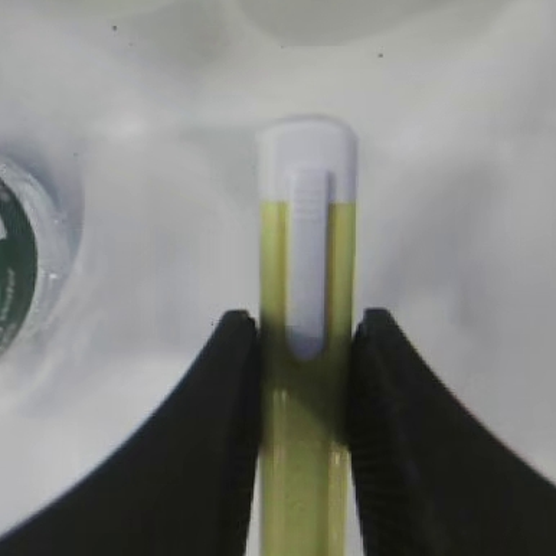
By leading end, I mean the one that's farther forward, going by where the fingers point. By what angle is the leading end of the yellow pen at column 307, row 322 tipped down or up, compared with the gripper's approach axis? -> 64° up.
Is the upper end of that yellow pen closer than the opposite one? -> Yes.
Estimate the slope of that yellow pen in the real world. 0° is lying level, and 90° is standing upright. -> 3°.
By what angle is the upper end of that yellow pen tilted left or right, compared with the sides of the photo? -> 1° right.
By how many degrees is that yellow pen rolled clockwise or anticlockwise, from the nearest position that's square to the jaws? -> 2° clockwise.
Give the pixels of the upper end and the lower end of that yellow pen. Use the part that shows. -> column 311, row 117 and column 303, row 555
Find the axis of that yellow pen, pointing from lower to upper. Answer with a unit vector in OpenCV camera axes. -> (0.02, -0.99, -0.11)
